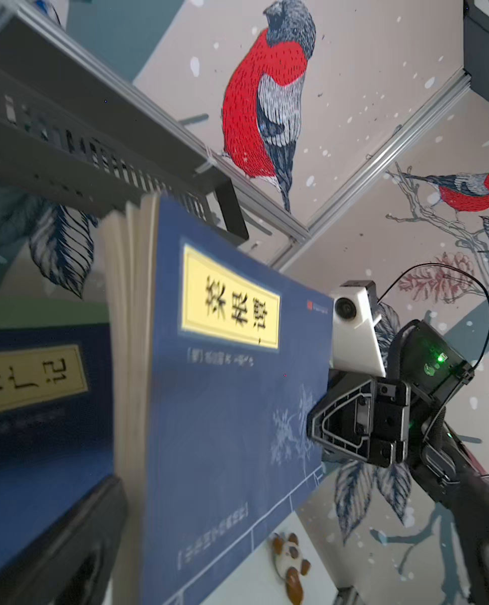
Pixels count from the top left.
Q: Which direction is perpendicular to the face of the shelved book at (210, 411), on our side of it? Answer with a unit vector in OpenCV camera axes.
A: [0.88, -0.07, -0.48]
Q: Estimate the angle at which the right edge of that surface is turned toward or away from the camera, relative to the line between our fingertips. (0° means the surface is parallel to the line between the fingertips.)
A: away from the camera by 68°
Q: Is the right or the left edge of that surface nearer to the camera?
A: the left edge
